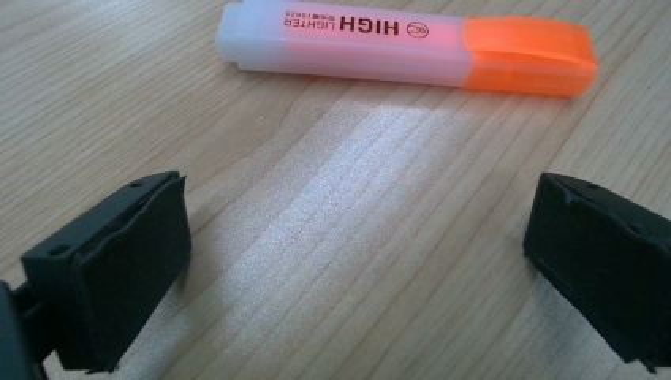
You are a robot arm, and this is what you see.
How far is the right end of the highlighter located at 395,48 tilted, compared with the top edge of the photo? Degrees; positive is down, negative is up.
4
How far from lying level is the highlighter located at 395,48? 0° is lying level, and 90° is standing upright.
0 degrees
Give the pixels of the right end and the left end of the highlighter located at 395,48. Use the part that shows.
599,63 and 216,36
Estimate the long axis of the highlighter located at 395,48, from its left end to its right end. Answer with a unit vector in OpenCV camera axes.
x=1.00, y=0.07, z=0.00
